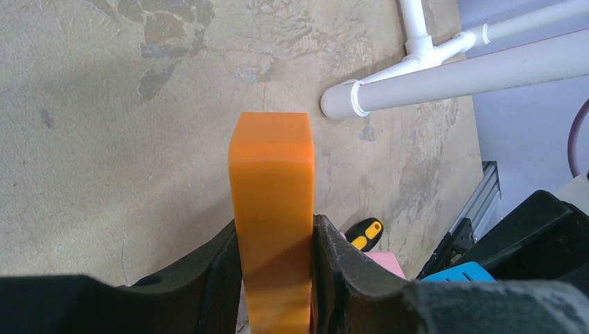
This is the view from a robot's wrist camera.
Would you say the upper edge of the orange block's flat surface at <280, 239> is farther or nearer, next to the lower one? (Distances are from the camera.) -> Nearer.
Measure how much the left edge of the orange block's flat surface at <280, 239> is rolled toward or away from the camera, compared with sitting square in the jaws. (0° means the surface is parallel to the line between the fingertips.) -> Toward by 3°.
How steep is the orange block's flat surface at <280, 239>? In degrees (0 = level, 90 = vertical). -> 46°.
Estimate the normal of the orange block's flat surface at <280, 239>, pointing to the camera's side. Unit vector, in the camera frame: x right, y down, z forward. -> (0.04, 0.51, -0.86)
